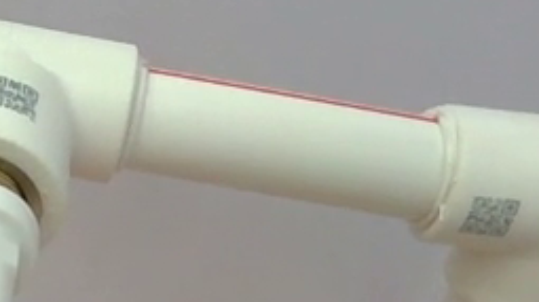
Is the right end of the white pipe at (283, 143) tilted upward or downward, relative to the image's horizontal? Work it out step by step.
Ends: right (445, 174); left (135, 115)
Result: Down.
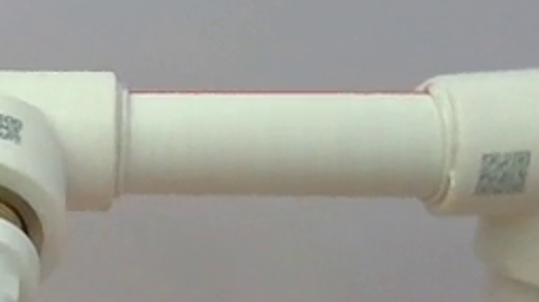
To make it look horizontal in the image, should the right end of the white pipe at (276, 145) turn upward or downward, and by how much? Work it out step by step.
Ends: right (447, 151); left (122, 139)
Result: Turn it 2° up.
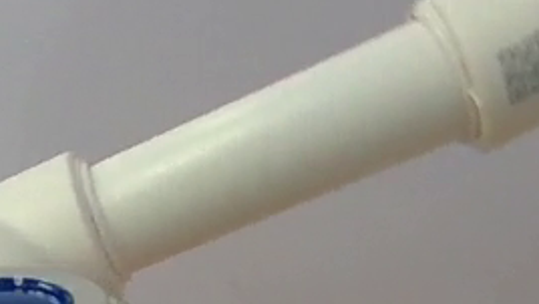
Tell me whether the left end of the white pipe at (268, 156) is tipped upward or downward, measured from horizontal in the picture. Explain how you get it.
Ends: left (102, 231); right (460, 70)
Result: Down.
